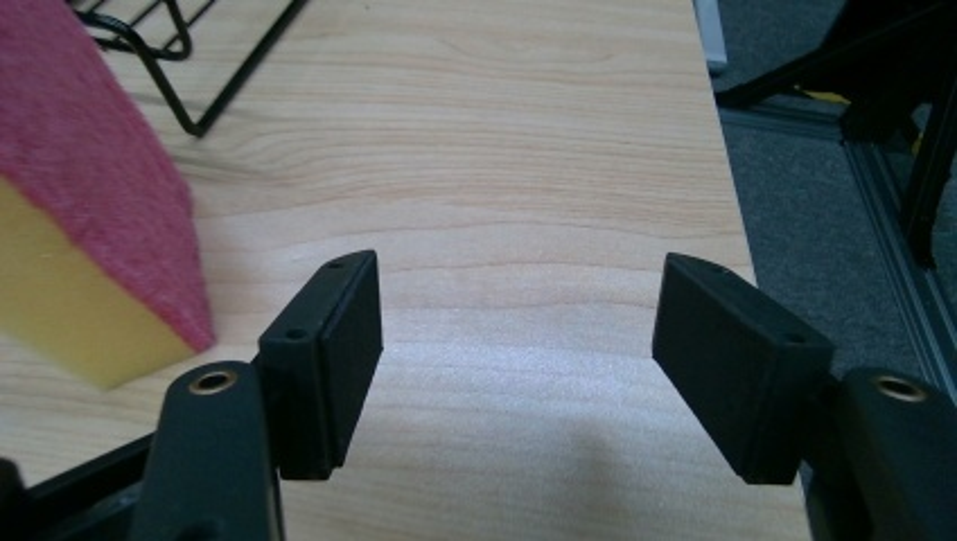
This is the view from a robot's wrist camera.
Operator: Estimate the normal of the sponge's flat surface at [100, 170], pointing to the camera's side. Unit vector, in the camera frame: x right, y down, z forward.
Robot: x=0.93, y=-0.29, z=0.22
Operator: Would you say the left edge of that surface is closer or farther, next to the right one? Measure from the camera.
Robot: closer
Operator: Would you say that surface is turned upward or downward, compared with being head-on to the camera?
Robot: up
